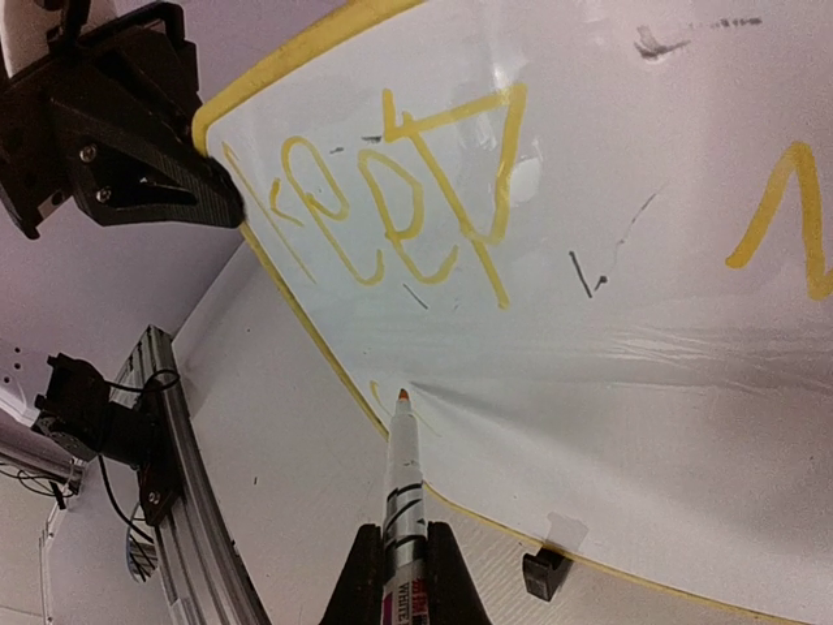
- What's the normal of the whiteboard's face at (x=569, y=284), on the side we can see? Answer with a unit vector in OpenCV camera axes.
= [-0.55, 0.66, -0.52]
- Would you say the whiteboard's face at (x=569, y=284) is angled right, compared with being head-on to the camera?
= No.
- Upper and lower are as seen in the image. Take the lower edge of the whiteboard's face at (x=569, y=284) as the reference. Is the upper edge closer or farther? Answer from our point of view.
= Closer.
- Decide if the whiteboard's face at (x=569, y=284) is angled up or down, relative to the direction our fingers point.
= Down.
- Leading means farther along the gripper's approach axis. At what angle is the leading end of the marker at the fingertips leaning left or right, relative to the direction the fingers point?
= 1 degree left.
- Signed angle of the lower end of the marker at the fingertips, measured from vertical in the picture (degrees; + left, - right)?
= -1
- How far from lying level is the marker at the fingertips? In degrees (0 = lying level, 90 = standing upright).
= 26 degrees.
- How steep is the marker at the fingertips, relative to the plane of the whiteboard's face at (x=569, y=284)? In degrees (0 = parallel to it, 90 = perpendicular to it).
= 46 degrees.
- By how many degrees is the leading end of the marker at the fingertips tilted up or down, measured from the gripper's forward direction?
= 3 degrees down.
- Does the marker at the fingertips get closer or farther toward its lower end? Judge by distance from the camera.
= Closer.
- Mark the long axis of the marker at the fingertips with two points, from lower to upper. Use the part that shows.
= (x=407, y=624) and (x=404, y=389)
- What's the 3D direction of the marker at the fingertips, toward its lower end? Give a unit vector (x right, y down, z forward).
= [0.03, 0.39, -0.92]
